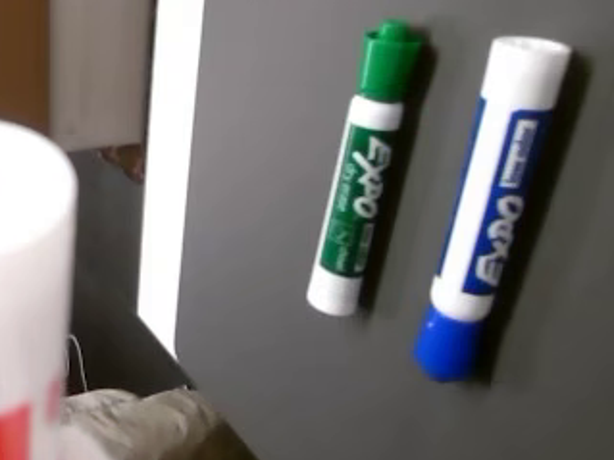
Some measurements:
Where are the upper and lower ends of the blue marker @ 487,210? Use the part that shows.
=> 533,38 and 439,380
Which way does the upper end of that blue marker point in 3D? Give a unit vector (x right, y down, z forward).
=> x=0.17, y=-0.87, z=-0.46
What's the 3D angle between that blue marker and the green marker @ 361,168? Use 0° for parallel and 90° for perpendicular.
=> 2 degrees.
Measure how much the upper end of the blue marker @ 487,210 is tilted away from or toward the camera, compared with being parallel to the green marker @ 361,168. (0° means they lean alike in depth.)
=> Toward by 2 degrees.
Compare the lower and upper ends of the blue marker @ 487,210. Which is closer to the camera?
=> Upper.
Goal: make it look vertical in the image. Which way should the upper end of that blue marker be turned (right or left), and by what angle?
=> Turn it left by 15 degrees.
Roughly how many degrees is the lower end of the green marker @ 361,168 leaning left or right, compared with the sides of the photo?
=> Left by 12 degrees.
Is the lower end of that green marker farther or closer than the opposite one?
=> Farther.
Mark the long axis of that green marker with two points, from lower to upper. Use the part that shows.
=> 330,314 and 393,20
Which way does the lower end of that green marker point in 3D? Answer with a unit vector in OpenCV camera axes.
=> x=-0.18, y=0.88, z=0.44
